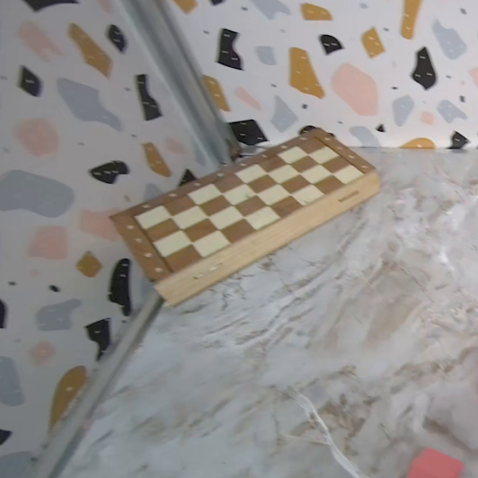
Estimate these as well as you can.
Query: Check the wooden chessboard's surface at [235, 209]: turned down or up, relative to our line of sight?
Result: Up
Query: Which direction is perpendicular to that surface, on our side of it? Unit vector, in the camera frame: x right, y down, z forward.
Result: [-0.40, -0.73, -0.56]
